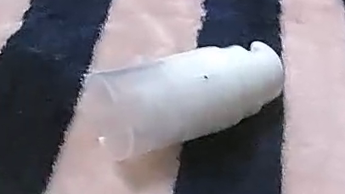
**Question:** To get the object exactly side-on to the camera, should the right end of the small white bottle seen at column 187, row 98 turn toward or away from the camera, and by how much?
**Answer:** turn it 29 degrees toward the camera

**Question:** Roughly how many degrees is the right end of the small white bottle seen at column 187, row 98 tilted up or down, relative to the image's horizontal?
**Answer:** 17 degrees up

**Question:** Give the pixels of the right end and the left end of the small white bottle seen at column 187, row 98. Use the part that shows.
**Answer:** column 284, row 68 and column 90, row 127

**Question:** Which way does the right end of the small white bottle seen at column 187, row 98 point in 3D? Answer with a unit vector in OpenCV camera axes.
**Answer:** x=0.86, y=-0.26, z=0.44

